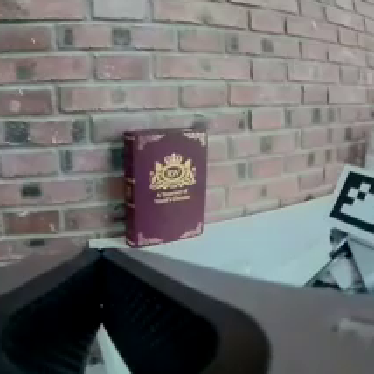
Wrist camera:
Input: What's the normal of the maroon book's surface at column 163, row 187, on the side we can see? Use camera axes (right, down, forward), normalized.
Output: x=0.51, y=0.27, z=-0.81
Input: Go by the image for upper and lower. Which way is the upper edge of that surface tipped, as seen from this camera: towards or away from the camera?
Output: Towards the camera.
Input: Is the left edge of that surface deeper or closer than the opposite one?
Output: Closer.
